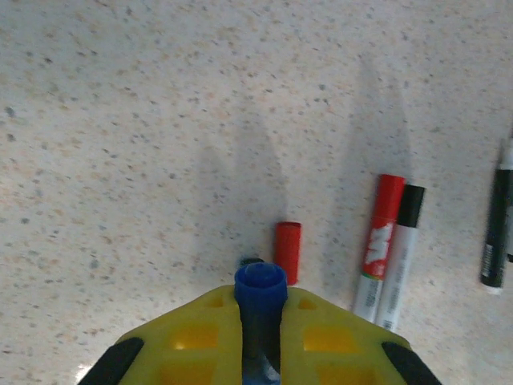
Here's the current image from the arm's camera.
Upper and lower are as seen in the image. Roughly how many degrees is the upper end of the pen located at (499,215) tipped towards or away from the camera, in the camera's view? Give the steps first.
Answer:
Ends: upper (508,138); lower (489,292)
Axis, lower to upper (right, down, forward): [0.05, -0.99, -0.10]
Result: 6 degrees towards the camera.
